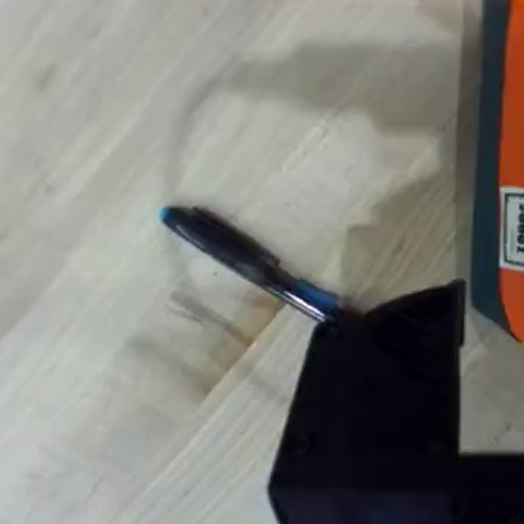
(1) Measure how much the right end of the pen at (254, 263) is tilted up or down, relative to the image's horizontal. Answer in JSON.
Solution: {"direction": "down", "degrees": 34}
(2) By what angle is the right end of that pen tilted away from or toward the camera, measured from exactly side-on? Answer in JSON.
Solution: {"direction": "toward", "degrees": 2}
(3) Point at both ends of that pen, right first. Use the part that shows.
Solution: (333, 317) and (167, 203)
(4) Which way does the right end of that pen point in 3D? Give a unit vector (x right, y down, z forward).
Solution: [0.81, 0.59, -0.03]
